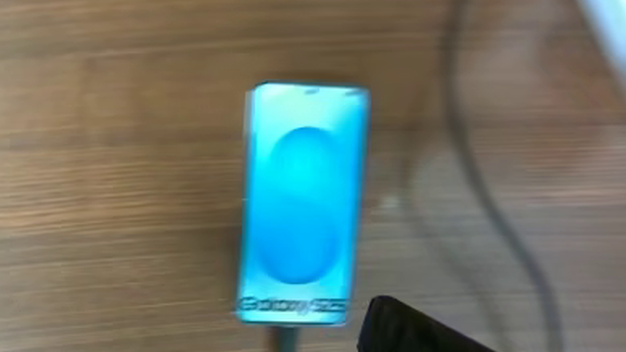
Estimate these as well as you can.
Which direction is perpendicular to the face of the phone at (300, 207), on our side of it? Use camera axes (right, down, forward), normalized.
x=0.39, y=0.15, z=-0.91
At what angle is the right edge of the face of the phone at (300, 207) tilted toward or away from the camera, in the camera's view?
away by 22 deg
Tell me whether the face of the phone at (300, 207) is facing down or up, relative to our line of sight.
down
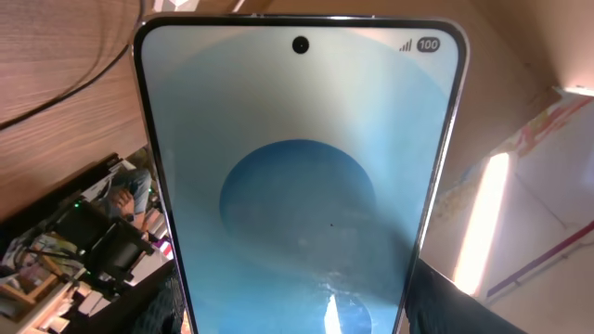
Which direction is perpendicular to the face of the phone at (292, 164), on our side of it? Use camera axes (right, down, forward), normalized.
x=0.00, y=0.41, z=-0.91
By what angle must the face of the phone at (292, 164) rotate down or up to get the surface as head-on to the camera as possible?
turn it up by 24 deg
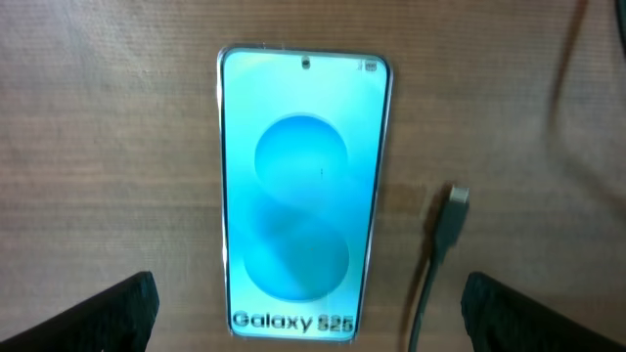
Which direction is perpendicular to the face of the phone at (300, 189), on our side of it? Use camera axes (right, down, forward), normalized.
x=0.00, y=0.31, z=-0.95
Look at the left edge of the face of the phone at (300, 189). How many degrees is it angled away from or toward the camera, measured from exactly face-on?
away by 2 deg
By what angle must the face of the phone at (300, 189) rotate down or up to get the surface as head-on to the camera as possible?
turn it up by 20 deg
